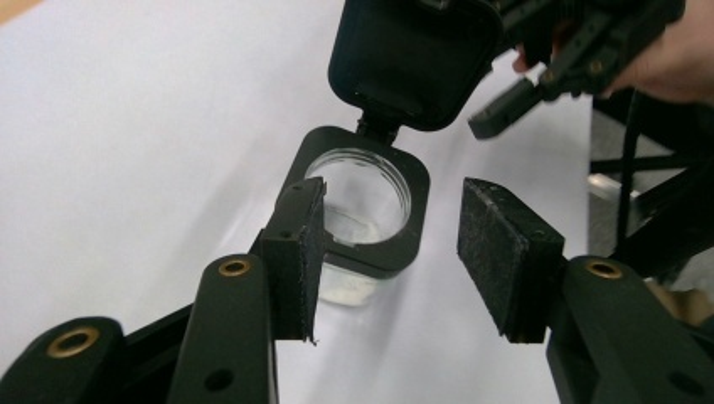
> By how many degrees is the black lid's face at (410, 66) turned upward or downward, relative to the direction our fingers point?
Down by 29 deg
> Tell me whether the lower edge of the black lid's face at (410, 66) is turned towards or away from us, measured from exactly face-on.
Away
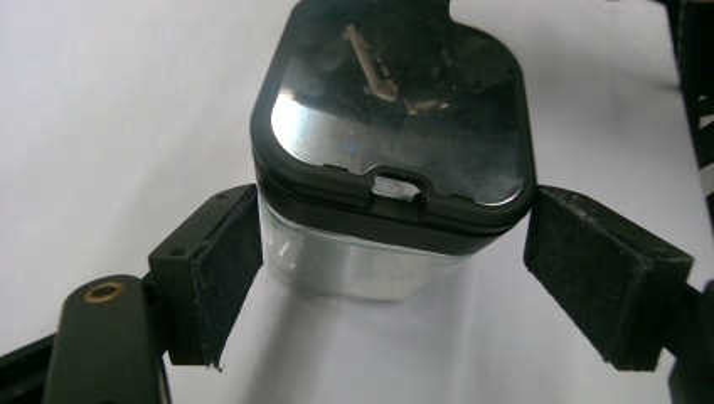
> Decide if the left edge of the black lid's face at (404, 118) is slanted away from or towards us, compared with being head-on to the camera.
Towards
